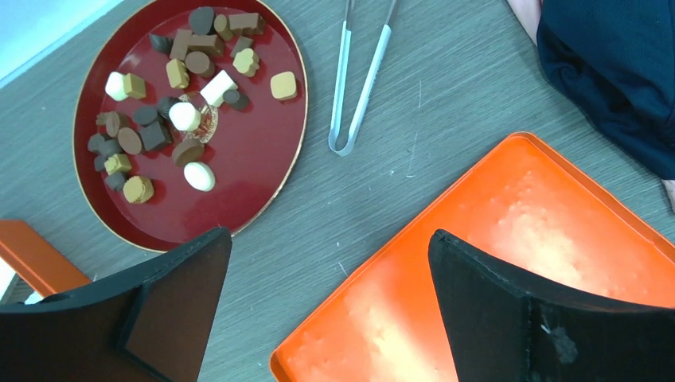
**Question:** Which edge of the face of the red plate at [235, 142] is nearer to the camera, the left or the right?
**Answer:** The right edge.

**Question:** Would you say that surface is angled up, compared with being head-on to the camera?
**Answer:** Yes.

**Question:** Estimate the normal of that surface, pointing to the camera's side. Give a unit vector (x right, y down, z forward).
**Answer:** x=-0.24, y=-0.11, z=-0.96

